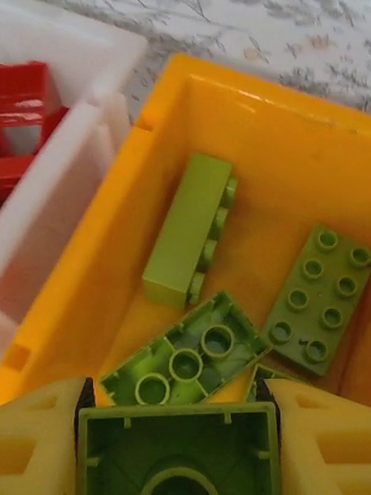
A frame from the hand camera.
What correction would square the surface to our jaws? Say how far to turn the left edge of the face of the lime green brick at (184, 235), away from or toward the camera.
Turn it 7° toward the camera

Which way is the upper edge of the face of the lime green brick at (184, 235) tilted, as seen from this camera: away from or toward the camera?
Away from the camera

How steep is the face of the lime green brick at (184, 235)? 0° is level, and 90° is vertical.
6°

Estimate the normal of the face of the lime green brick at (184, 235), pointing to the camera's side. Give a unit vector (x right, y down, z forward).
(-0.10, -0.40, -0.91)

